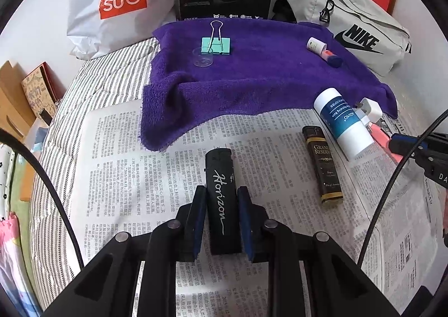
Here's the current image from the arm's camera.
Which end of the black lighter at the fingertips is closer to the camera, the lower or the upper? lower
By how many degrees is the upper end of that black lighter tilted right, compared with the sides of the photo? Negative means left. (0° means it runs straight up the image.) -5
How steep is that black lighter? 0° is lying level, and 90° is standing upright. 0°
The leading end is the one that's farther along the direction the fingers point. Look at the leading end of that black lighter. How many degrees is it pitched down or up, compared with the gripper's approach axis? 42° up
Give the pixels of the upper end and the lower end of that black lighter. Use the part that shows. (218, 148) and (226, 254)
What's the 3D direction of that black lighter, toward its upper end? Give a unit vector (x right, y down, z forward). x=-0.08, y=-0.87, z=0.48
